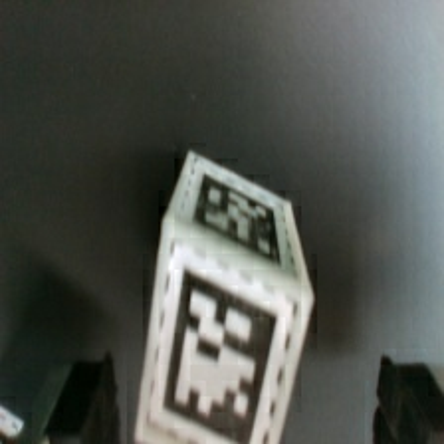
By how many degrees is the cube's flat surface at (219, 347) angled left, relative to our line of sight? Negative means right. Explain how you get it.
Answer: Normal (right, down, forward): x=-0.07, y=0.33, z=-0.94
Result: 5
